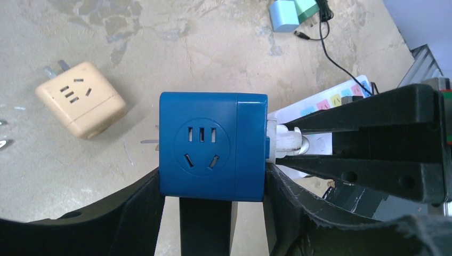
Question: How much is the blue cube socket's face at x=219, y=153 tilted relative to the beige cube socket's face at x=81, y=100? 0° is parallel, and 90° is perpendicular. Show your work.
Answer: Normal (right, down, forward): [-0.11, 0.02, -0.99]
Other normal: [0.40, -0.10, -0.91]
Result: 30°.

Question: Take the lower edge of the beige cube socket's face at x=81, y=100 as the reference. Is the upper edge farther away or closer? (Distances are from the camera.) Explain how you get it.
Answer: Normal (right, down, forward): [0.40, -0.10, -0.91]
Result: Farther away.

